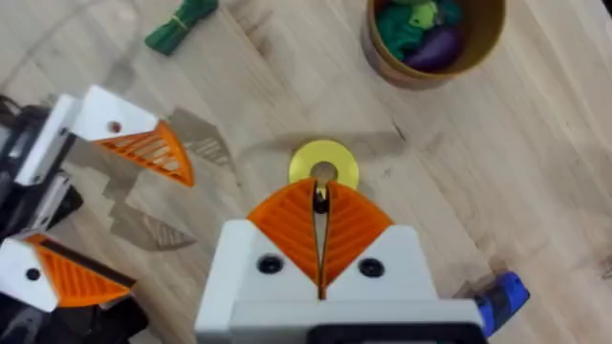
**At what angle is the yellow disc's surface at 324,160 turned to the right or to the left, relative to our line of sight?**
right by 6°

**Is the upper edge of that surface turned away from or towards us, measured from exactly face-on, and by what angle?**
towards by 5°

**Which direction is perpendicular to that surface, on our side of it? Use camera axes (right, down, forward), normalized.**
x=0.05, y=0.12, z=-0.99

